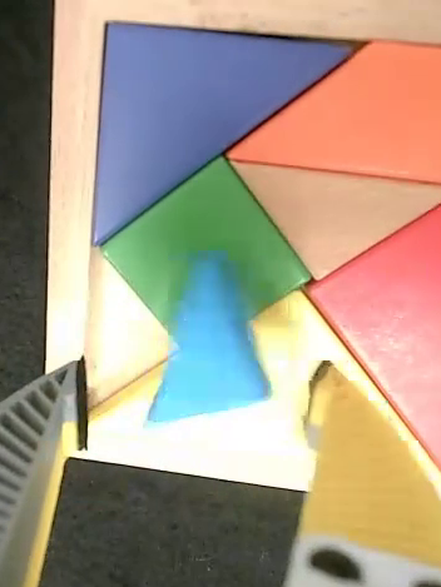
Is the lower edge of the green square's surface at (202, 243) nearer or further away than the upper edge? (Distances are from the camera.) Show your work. Normal (right, down, forward): x=0.05, y=0.41, z=-0.91
Result: further away
